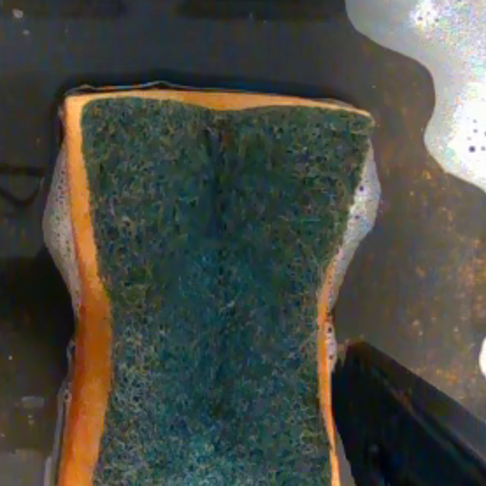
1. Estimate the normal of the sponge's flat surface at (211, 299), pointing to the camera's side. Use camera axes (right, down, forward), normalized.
(0.22, 0.10, -0.97)
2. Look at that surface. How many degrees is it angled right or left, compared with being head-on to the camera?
right by 10 deg
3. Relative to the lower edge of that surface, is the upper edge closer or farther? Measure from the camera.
closer
